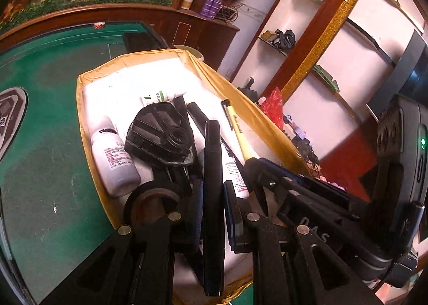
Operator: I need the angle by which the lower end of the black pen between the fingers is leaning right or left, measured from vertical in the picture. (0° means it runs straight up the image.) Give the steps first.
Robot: Ends: lower (214,296); upper (213,120)
Result: 0°
